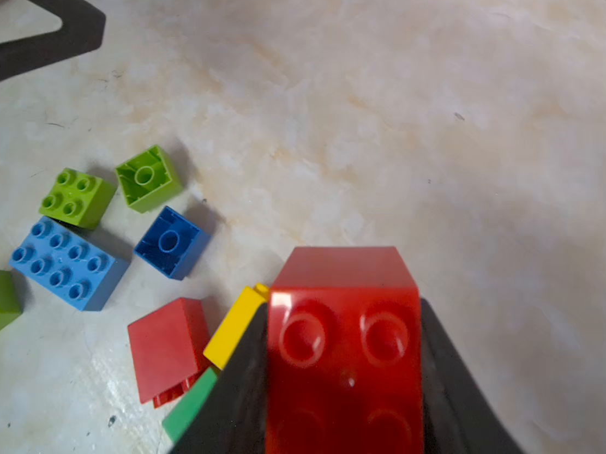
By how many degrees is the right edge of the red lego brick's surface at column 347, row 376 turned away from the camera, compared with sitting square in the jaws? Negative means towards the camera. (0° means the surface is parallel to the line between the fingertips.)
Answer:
-5
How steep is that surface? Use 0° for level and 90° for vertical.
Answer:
17°
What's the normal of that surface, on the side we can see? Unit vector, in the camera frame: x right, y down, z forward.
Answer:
x=-0.20, y=0.07, z=-0.98
